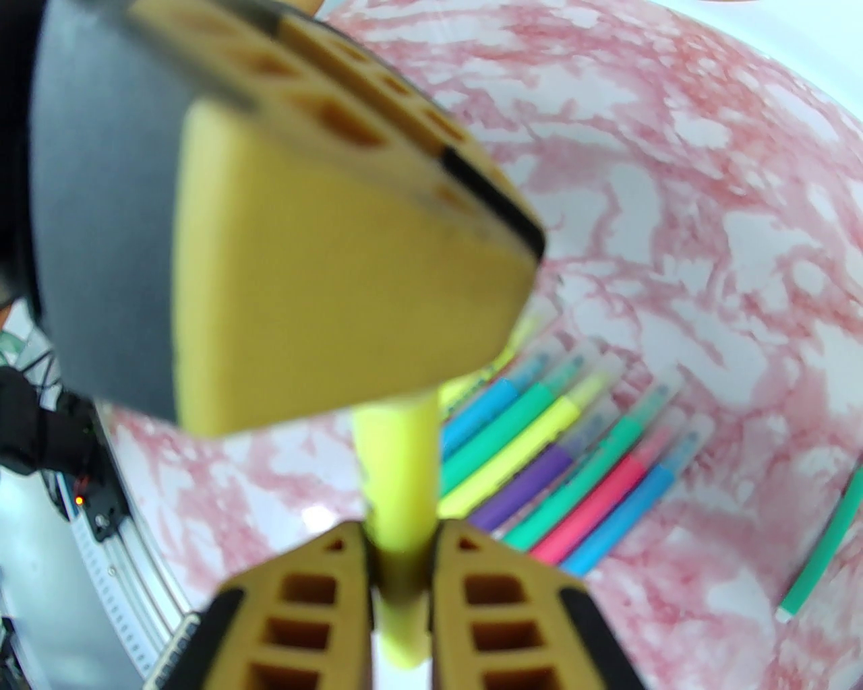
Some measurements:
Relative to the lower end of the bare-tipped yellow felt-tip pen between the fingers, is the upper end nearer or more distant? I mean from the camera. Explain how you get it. Ends: upper <394, 392>; lower <409, 667>
Axis, lower to upper (right, down, forward): [-0.02, -0.96, -0.29]
Result: nearer
